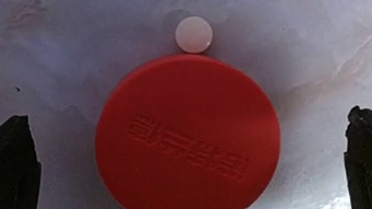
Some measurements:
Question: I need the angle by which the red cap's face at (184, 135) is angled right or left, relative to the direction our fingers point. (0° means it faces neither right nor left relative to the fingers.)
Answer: Right by 7 degrees

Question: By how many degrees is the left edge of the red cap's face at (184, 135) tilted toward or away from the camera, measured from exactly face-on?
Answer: Toward the camera by 4 degrees

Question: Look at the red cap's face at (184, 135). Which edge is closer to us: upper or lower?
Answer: The upper edge

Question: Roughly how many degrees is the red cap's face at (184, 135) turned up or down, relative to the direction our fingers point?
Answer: Up by 39 degrees

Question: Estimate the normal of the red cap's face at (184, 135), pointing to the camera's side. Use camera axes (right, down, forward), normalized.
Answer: [0.08, 0.18, -0.98]

